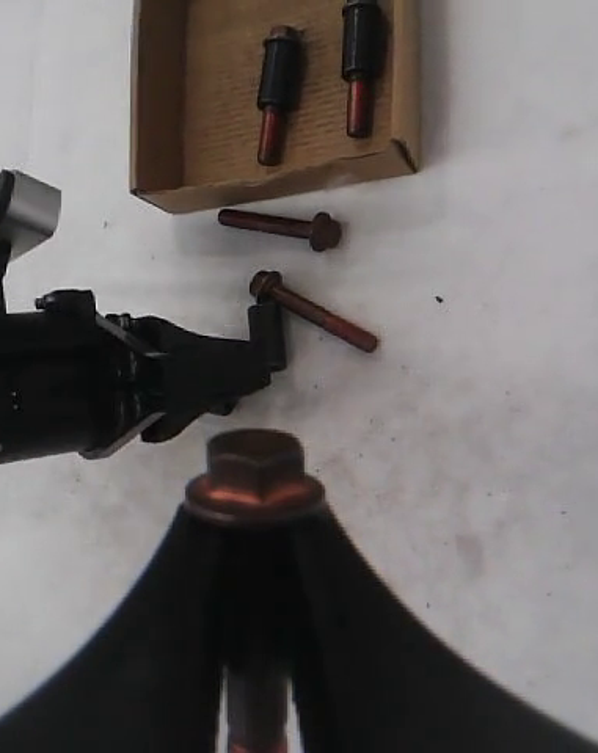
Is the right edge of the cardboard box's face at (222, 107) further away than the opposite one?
Nope
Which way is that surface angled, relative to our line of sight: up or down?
Up
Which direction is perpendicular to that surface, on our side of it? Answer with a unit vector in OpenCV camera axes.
[-0.40, -0.11, -0.91]
